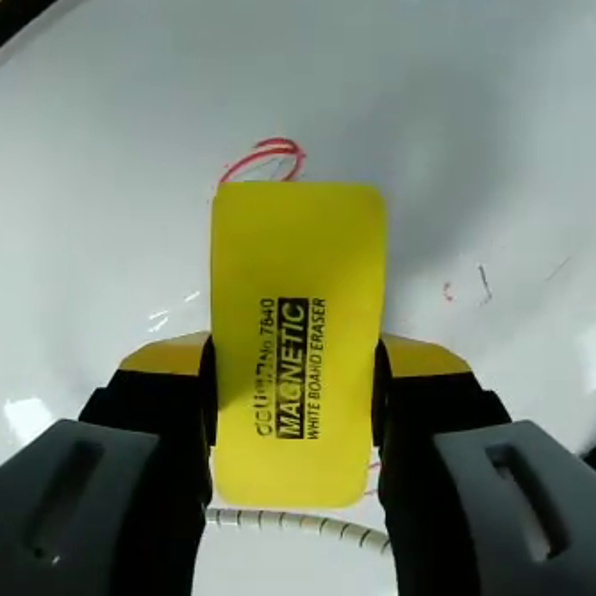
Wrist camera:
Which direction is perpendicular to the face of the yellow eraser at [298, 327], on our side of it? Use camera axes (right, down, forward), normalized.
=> [0.04, 0.08, -1.00]
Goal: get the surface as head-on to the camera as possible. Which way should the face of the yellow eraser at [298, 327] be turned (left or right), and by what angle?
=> turn it left by 2°
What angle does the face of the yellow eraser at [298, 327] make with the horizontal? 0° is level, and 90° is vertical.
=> 10°
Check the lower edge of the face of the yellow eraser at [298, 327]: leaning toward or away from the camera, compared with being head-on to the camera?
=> away
